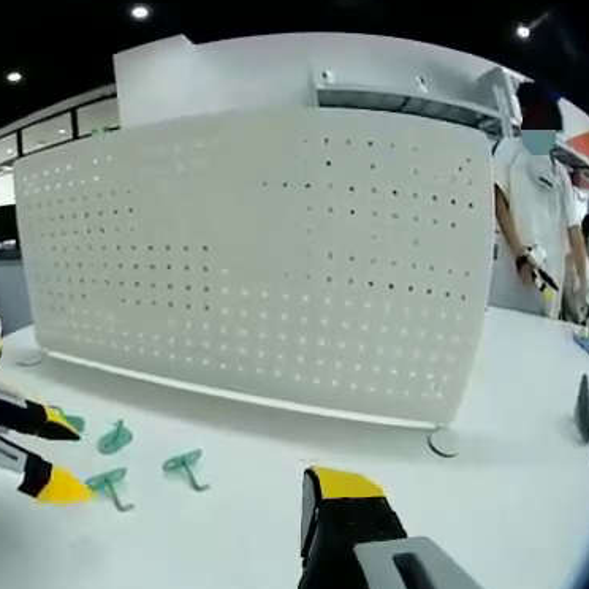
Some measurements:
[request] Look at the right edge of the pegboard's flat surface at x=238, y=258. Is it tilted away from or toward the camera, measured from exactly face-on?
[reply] Toward
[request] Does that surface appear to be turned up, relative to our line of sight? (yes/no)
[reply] No
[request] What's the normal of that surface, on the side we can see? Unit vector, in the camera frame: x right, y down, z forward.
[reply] (-0.10, 0.25, -0.96)
